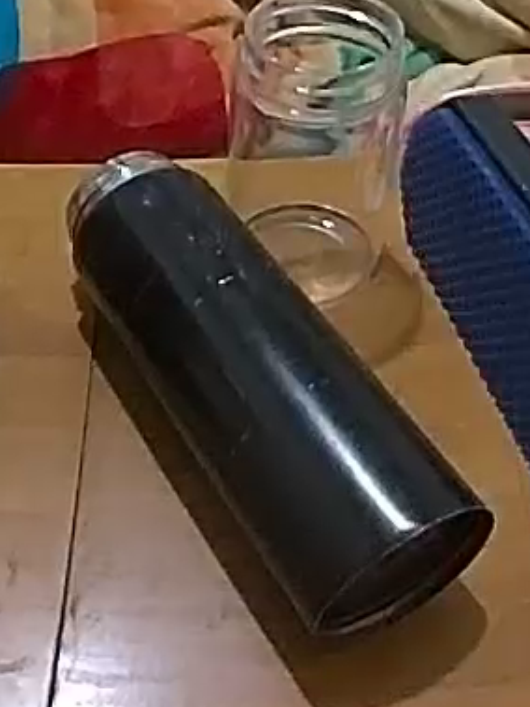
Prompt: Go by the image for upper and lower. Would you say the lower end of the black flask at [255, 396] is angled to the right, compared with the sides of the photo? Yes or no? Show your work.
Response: Ends: lower [414, 613]; upper [95, 173]
Result: yes

